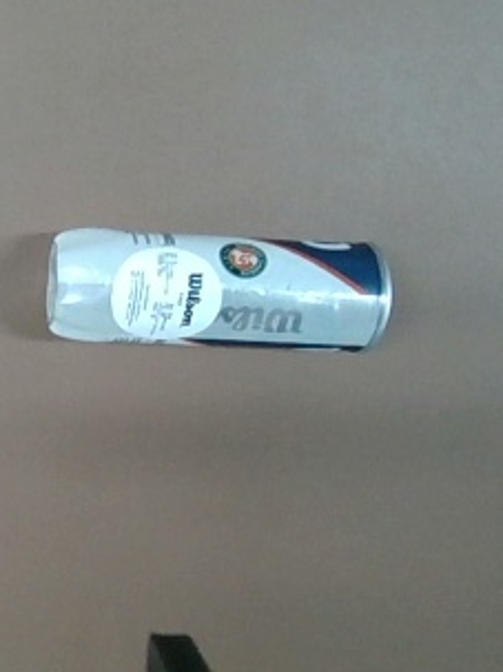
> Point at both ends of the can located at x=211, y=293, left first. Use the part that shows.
x=48, y=290 and x=392, y=297
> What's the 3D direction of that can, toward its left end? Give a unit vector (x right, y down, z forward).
[-0.95, -0.02, -0.32]
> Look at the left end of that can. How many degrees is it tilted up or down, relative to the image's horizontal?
1 deg up
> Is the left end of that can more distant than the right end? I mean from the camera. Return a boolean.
false
